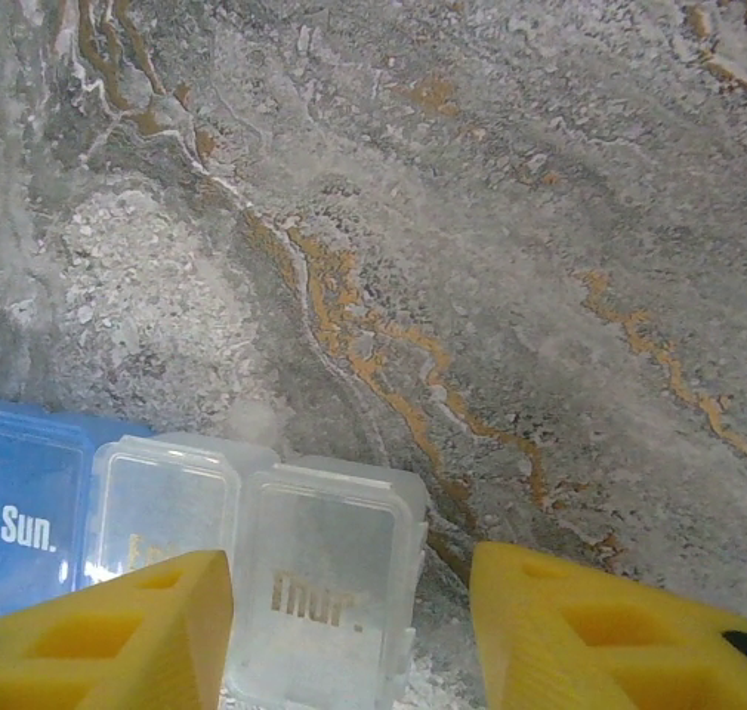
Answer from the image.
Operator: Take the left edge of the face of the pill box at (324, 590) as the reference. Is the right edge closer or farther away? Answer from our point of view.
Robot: Closer
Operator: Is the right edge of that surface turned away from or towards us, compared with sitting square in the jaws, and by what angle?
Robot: Towards us by 14 degrees
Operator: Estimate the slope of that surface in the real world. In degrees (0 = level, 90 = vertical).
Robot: 3 degrees
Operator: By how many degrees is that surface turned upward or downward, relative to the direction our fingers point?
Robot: Upward by 23 degrees
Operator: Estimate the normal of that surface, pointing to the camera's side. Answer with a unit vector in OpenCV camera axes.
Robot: x=-0.21, y=0.04, z=-0.98
